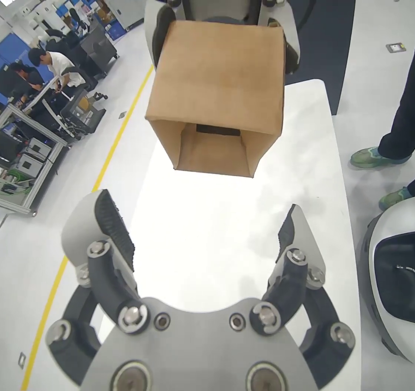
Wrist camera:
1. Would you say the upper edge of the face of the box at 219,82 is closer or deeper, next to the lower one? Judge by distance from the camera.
deeper
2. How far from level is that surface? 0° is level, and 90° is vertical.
28°
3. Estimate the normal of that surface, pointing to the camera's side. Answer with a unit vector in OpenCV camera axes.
[0.02, -0.22, -0.97]
